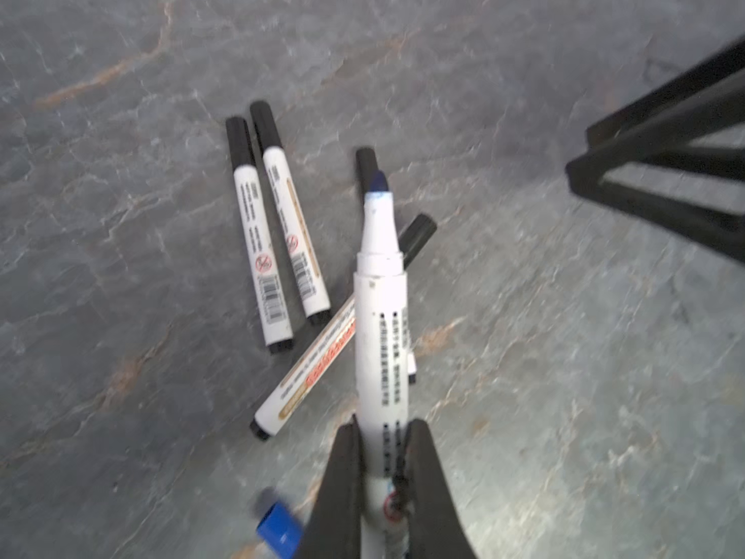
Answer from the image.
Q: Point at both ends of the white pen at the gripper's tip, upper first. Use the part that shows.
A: (381, 172) and (381, 558)
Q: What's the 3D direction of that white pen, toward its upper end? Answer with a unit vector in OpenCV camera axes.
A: x=0.00, y=-1.00, z=-0.05
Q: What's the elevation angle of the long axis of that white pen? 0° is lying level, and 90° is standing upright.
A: 16°.
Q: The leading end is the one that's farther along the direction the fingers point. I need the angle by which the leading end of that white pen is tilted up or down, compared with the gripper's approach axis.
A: Up by 62°.
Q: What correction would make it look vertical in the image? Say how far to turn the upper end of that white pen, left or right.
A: 0°.
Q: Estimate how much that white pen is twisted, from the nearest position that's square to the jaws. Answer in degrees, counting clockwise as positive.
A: 0
